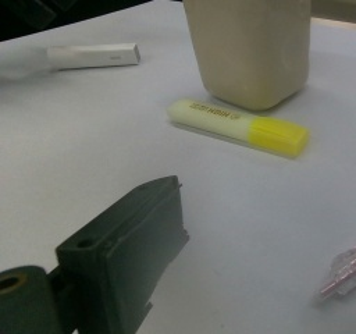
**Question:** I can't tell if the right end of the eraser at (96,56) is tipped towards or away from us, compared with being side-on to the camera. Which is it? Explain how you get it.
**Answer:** Ends: right (139,54); left (48,58)
Axis, left to right (right, down, forward): (0.96, -0.09, -0.25)
Result: Towards

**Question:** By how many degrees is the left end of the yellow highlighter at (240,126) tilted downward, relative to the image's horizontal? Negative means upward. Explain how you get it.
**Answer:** Ends: left (168,106); right (306,144)
Result: -15

